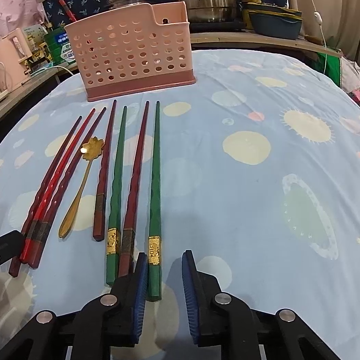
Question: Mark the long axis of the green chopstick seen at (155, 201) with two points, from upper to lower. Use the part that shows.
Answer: (157, 101) and (154, 301)

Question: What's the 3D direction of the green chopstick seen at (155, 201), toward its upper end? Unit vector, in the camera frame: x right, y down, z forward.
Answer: (-0.06, -0.70, 0.71)

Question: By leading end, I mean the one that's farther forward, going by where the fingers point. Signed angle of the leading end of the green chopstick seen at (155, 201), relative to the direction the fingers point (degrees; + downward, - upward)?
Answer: -37

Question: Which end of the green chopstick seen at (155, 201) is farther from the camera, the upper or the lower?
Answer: upper

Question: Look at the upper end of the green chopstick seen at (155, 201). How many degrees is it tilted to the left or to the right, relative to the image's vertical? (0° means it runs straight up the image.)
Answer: 1 degree right

